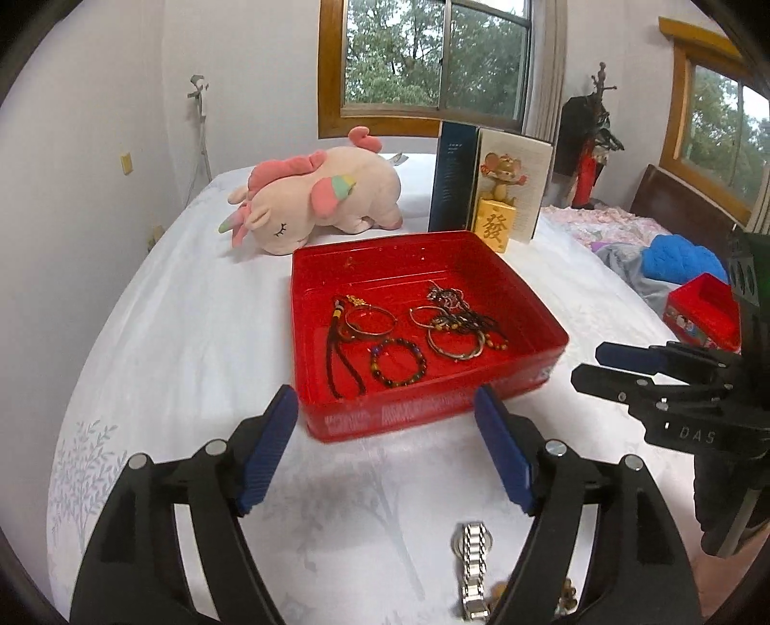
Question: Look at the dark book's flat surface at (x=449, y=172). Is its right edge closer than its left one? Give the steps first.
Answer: Normal (right, down, forward): (0.62, 0.51, -0.59)
Result: no

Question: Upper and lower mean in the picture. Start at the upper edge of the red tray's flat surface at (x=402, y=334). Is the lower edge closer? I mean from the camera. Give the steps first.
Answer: Normal (right, down, forward): (0.00, -0.75, -0.66)
Result: yes

